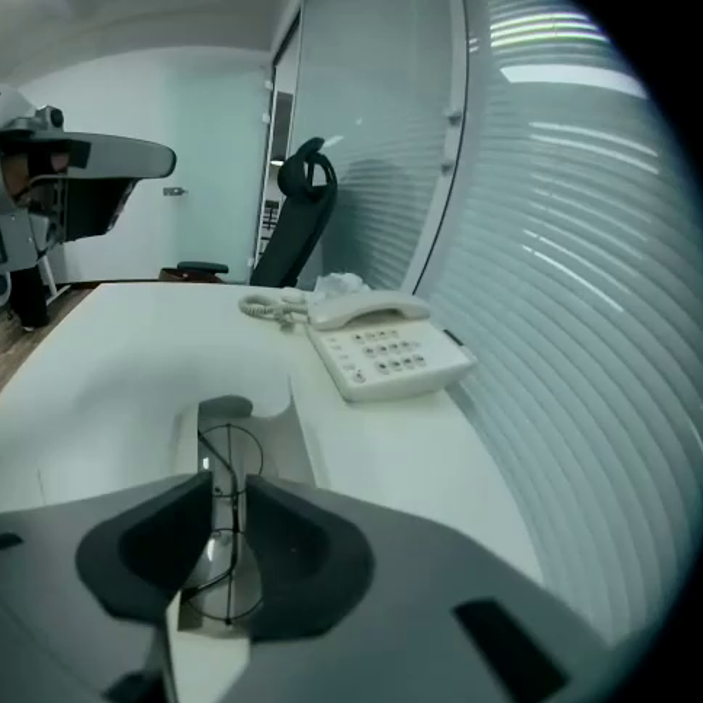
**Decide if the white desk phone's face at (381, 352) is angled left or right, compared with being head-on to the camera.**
Right

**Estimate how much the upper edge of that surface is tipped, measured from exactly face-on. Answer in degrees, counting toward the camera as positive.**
-49

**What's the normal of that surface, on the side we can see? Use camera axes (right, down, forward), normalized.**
(0.16, -0.74, -0.65)

